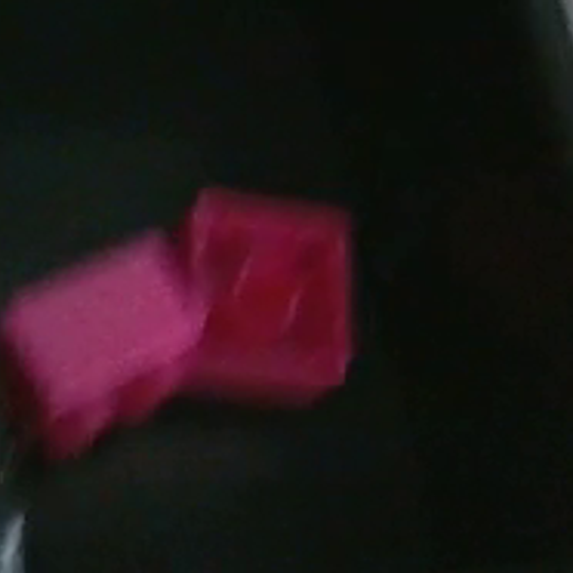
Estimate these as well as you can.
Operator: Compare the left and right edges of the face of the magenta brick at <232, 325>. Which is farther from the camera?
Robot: right
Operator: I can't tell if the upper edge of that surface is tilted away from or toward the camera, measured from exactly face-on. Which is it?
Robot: away
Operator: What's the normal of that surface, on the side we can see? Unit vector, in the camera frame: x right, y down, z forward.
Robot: x=0.34, y=-0.27, z=-0.90
